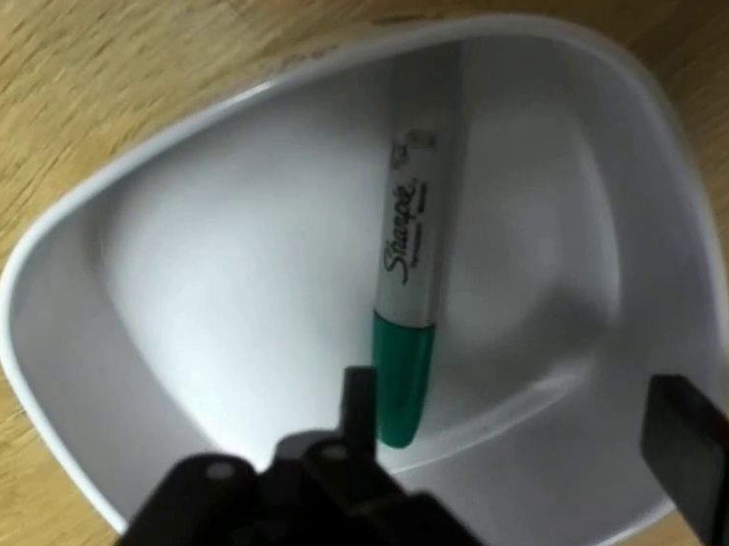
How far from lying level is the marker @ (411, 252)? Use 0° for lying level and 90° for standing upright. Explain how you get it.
Ends: lower (392, 446); upper (432, 42)
Axis, upper to lower (right, down, forward): (-0.07, 0.94, 0.34)
Up: (0.09, 0.43, -0.90)
Result: 5 degrees
